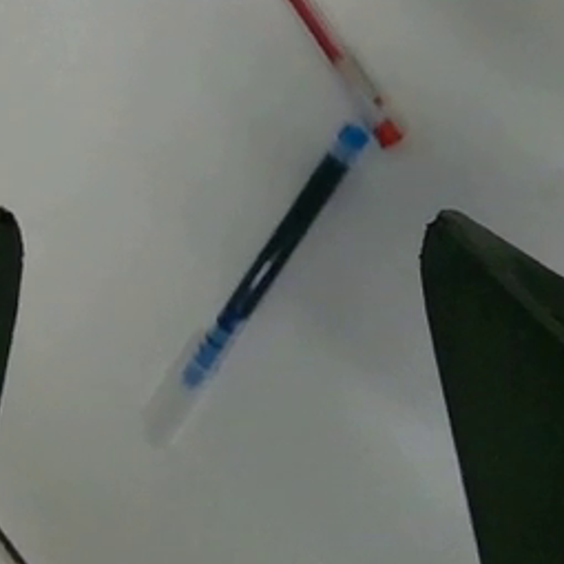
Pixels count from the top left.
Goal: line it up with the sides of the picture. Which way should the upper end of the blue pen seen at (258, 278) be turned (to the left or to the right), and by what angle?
turn it left by 35 degrees

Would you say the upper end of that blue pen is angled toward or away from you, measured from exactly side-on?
toward

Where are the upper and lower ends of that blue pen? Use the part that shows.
(362, 127) and (149, 436)

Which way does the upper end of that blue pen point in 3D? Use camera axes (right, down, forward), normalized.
(0.52, -0.73, -0.43)

